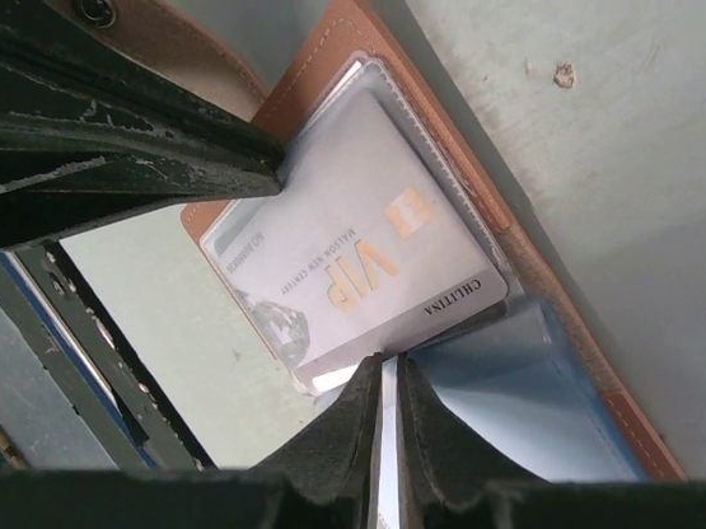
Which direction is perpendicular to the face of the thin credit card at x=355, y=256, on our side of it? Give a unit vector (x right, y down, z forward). (-0.56, 0.38, -0.73)
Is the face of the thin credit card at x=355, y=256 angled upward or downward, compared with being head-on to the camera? down
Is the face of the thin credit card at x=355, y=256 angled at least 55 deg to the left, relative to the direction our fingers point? no
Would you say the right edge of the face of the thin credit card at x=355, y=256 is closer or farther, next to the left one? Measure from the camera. closer
